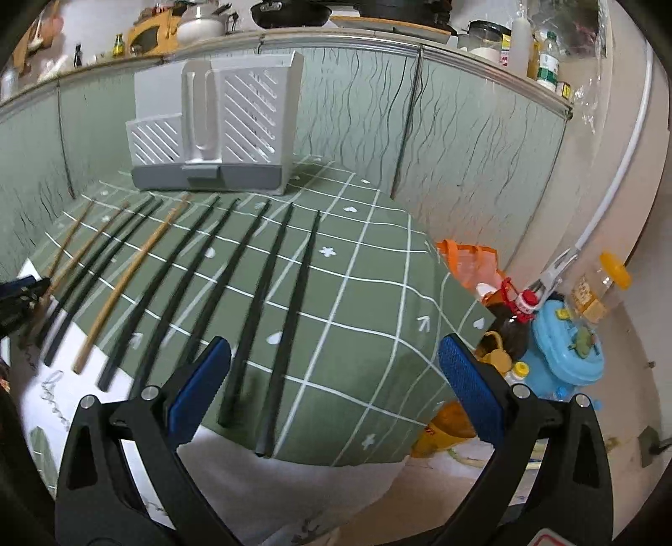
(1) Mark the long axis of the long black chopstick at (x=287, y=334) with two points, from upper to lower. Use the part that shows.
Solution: (x=320, y=211) and (x=261, y=456)
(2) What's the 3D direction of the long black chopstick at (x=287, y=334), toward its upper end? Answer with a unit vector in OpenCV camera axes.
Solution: [0.08, -0.65, 0.75]
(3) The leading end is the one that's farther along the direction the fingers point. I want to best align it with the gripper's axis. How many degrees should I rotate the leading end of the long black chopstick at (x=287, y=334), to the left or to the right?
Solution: Turn it 5 degrees to the left.
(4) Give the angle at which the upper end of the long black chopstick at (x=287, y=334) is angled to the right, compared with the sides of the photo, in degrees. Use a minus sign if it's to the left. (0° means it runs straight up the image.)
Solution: 13
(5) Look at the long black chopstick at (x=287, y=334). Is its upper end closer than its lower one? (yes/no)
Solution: No.
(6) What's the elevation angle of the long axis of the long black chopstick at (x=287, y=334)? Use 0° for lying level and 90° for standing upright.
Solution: 0 degrees.
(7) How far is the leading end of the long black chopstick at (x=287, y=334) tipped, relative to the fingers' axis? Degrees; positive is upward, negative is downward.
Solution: 25
